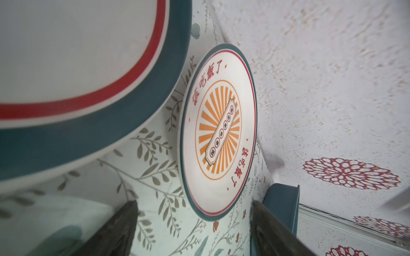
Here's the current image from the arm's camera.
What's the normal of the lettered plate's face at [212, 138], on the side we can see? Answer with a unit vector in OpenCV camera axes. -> x=0.82, y=0.08, z=-0.57
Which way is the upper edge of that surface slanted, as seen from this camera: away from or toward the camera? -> Toward
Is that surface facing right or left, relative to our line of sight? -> Right
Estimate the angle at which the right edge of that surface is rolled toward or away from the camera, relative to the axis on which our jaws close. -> Away by 49 degrees
